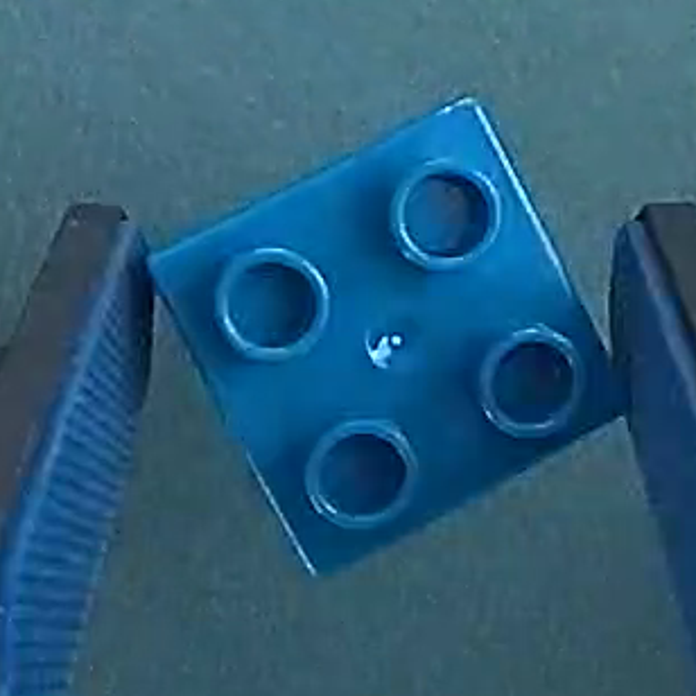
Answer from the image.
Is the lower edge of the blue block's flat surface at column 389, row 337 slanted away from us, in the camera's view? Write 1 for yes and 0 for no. 1
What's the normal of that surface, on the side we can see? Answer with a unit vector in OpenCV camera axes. (0.04, 0.19, -0.98)
